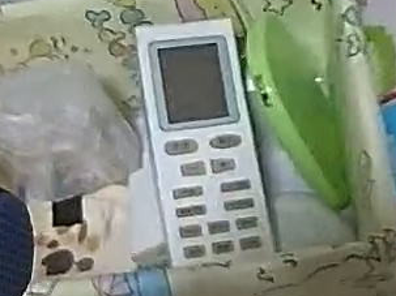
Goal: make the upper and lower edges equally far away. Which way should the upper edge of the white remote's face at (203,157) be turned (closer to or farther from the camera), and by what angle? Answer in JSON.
{"turn": "closer", "degrees": 11}

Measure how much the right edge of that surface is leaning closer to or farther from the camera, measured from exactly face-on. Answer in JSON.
{"direction": "farther", "degrees": 8}

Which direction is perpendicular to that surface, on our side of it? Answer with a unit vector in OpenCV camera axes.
x=0.12, y=-0.20, z=-0.97

